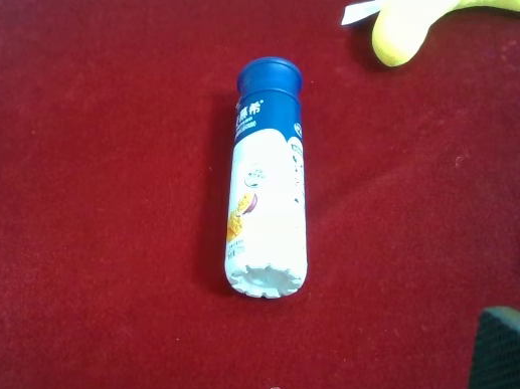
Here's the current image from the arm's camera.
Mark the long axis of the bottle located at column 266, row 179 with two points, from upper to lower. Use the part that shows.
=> column 271, row 57 and column 262, row 296
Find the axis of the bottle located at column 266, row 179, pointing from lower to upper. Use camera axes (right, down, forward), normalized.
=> x=0.03, y=-0.79, z=0.62
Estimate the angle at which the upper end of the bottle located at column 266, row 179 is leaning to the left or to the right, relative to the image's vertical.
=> Right by 2 degrees
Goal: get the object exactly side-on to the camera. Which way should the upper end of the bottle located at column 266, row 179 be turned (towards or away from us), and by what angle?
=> Turn it towards us by 41 degrees
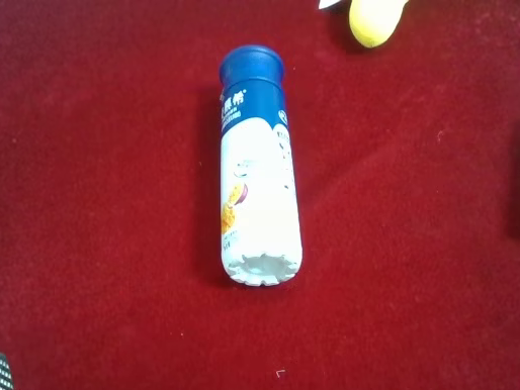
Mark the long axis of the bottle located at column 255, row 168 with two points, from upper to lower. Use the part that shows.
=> column 246, row 45 and column 263, row 285
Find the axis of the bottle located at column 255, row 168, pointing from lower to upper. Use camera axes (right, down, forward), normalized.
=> x=-0.06, y=-0.79, z=0.60
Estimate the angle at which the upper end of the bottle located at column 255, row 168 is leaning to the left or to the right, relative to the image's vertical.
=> Left by 4 degrees
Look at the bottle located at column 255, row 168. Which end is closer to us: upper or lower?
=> Lower
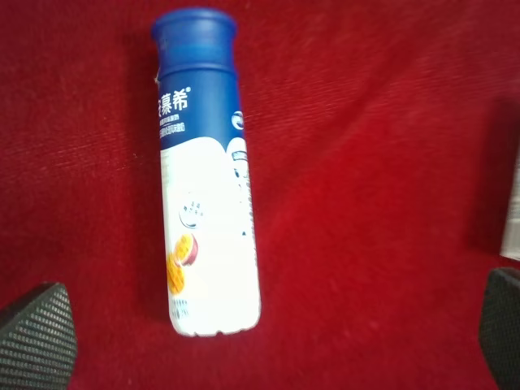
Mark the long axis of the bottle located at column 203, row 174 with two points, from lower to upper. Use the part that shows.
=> column 214, row 334 and column 191, row 8
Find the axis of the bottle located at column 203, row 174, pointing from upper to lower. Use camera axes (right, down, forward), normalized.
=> x=0.08, y=0.99, z=-0.12
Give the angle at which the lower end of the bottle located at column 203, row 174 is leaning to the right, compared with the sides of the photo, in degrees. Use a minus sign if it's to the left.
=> 4
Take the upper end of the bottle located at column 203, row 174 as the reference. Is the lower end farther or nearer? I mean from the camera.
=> Nearer
